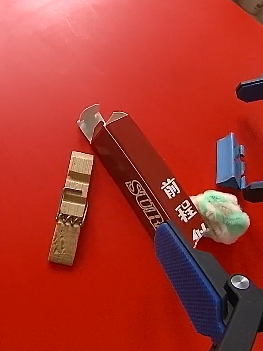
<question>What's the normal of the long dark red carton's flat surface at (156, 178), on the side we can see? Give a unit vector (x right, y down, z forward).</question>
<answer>[0.27, -0.38, -0.89]</answer>
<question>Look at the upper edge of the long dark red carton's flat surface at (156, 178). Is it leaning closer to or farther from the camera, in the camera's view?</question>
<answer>farther</answer>
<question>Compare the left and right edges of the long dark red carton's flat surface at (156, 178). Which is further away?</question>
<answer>right</answer>
